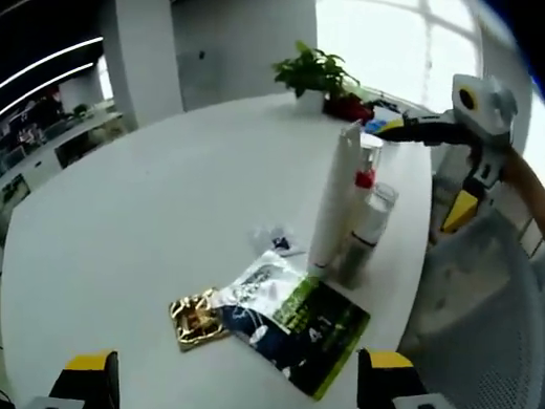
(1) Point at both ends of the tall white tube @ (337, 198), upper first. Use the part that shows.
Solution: (352, 120) and (315, 276)
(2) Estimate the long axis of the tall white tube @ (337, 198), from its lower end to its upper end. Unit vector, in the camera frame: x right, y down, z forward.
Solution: [0.04, -0.82, -0.58]
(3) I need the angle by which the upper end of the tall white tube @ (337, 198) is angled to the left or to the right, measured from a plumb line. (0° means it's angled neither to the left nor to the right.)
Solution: 0°
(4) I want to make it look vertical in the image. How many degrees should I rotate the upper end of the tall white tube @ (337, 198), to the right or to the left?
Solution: turn it to the left by 13°
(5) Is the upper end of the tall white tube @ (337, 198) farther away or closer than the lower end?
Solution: closer
